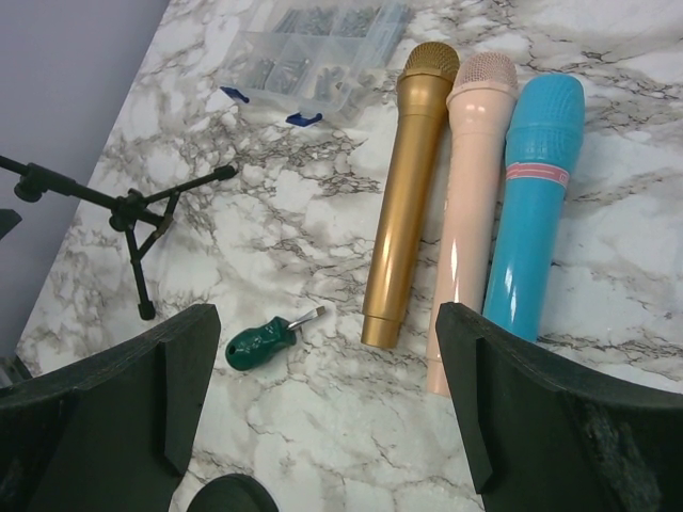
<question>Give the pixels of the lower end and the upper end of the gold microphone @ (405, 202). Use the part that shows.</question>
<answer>(377, 347) and (435, 42)</answer>
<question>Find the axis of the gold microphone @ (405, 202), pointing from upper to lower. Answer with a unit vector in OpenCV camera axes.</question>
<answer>(-0.20, 0.97, -0.11)</answer>
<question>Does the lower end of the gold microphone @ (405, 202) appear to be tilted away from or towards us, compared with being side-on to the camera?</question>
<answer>Towards.</answer>
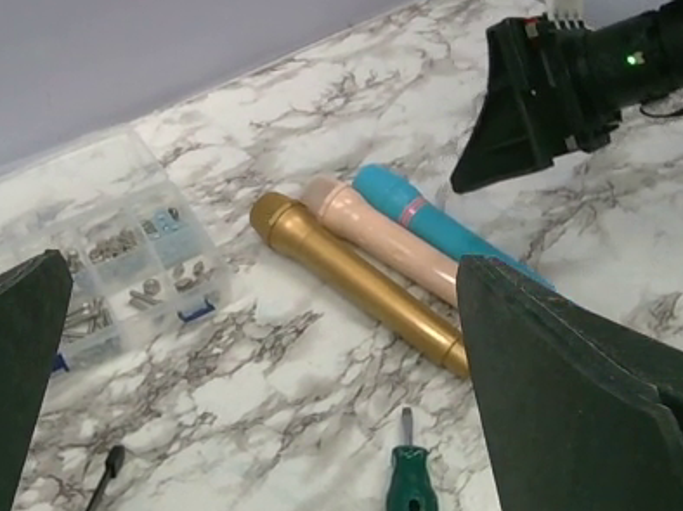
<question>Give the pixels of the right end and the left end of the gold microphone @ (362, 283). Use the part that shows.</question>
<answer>(474, 368) and (255, 202)</answer>
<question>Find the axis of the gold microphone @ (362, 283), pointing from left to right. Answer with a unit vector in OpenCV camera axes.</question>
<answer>(0.75, 0.56, -0.36)</answer>
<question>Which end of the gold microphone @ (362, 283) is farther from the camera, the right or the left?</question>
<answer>Left.</answer>
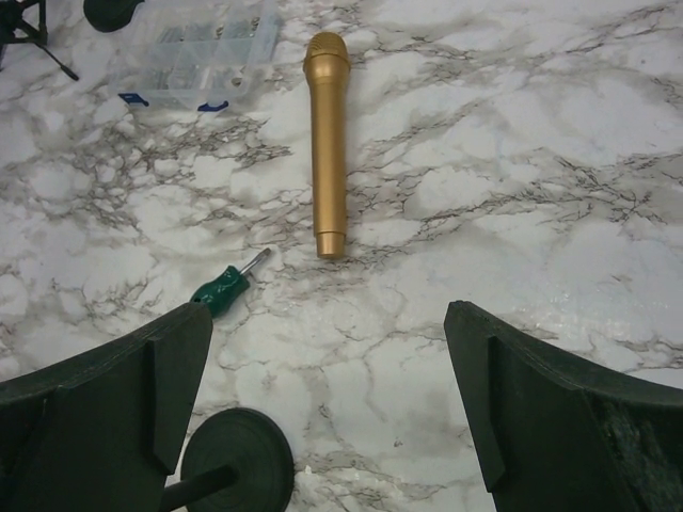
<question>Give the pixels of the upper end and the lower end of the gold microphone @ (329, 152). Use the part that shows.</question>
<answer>(327, 32) and (331, 258)</answer>
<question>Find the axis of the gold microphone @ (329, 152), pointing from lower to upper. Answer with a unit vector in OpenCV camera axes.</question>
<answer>(-0.02, -0.98, 0.21)</answer>
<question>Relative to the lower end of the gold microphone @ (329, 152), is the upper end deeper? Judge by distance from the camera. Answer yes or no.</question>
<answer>Yes.</answer>
